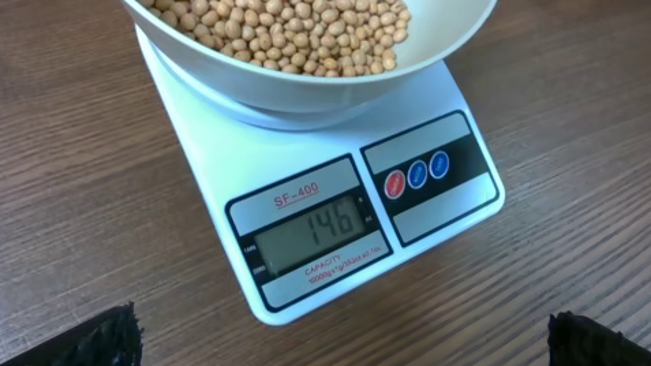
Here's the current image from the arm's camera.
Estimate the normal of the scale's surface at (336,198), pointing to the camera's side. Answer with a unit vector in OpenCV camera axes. (0.23, -0.16, -0.96)
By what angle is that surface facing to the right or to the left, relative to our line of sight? right by 15 degrees
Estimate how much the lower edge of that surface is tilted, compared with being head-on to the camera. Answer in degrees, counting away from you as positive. -8
